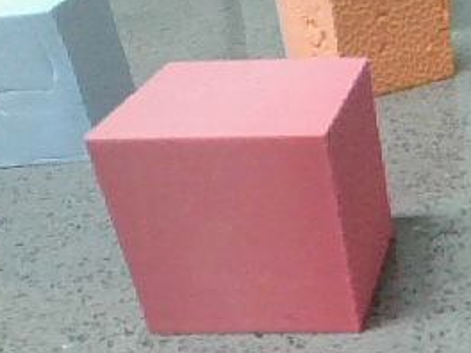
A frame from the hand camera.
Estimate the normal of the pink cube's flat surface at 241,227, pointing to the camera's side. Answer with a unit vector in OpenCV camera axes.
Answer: [-0.30, 0.42, -0.86]
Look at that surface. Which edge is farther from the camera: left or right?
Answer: the left edge
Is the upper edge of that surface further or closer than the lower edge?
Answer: closer
